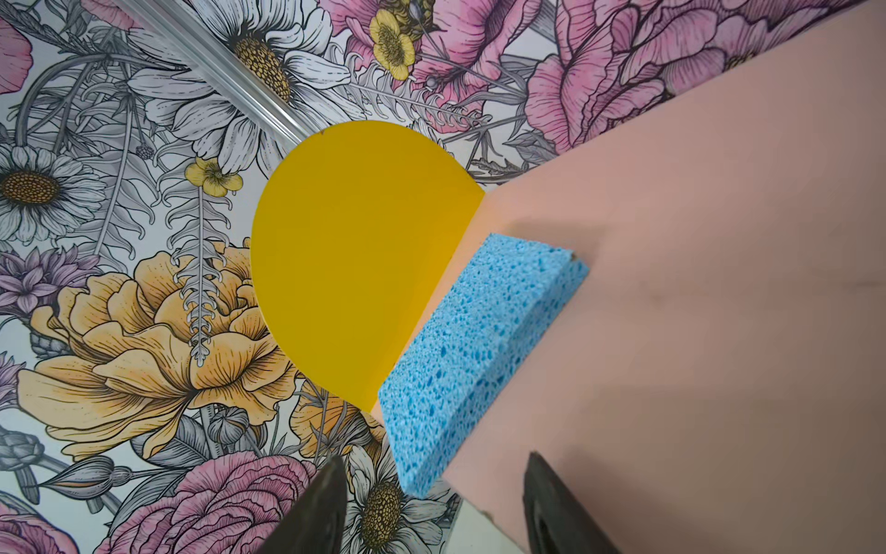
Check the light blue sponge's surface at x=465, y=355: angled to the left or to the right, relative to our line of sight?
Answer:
to the left
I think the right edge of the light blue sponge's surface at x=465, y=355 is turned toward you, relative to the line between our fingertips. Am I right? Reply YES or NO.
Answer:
YES
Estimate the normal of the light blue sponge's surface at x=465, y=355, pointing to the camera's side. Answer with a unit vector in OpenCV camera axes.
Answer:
[-0.72, -0.56, -0.42]
